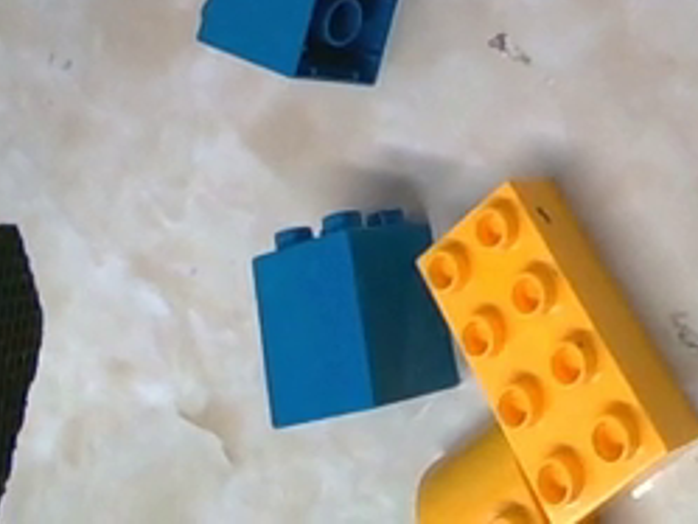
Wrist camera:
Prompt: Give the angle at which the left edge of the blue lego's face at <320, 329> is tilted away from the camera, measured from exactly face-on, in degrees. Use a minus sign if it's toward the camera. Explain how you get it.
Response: Normal (right, down, forward): x=-0.66, y=0.05, z=-0.75
Result: 43

